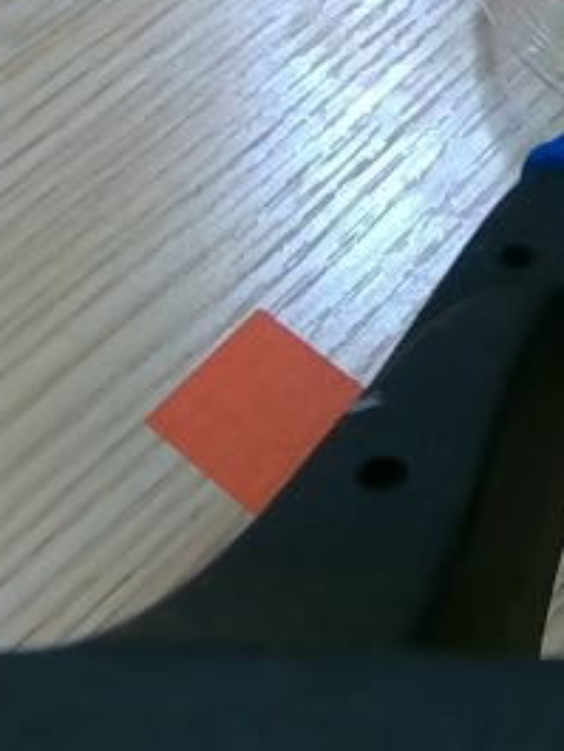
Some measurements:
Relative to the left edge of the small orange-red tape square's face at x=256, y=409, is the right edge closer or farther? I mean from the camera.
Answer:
closer
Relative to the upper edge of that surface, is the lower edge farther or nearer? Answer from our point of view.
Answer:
nearer
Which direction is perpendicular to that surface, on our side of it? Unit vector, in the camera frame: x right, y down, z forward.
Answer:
x=-0.22, y=-0.32, z=-0.92
